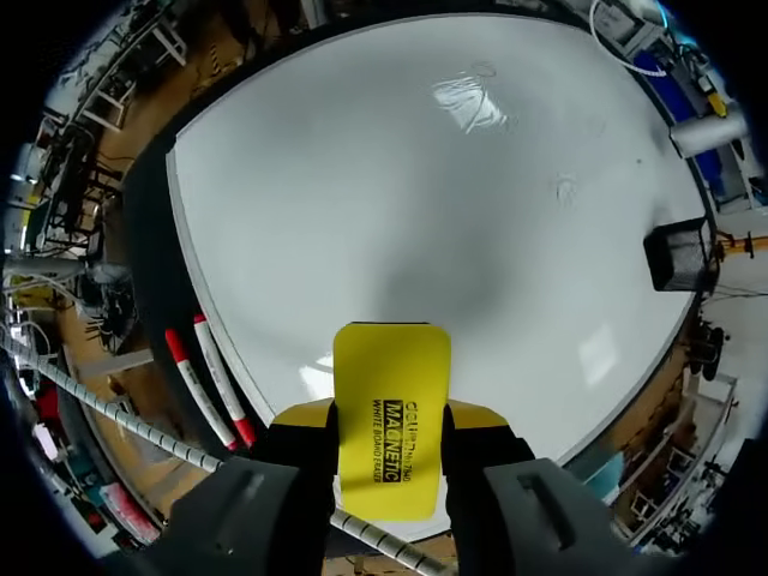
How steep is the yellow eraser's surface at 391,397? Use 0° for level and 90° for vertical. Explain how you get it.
Normal (right, down, forward): x=-0.04, y=-0.20, z=-0.98
Up: x=-0.04, y=-0.02, z=-1.00
Result: 11°
